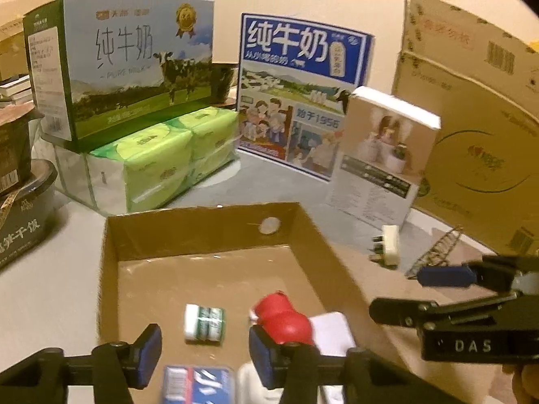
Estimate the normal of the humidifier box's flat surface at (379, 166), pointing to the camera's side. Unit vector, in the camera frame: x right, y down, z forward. [-0.48, 0.39, -0.78]
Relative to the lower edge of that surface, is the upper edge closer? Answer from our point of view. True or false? true
